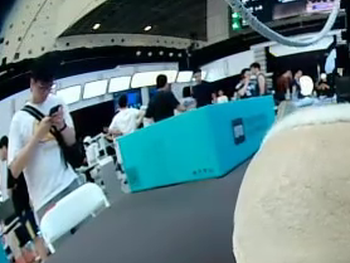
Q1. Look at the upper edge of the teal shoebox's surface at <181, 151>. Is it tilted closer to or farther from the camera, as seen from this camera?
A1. Closer.

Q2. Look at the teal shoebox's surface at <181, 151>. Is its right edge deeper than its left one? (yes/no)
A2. No.

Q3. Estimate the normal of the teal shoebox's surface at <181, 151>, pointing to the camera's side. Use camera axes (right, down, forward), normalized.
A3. (-0.62, 0.20, -0.76)

